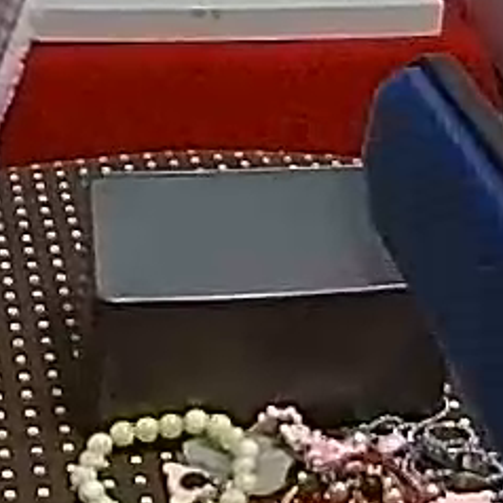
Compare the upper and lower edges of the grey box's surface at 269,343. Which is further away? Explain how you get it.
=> Normal (right, down, forward): [0.16, 0.54, -0.82]
Result: Lower
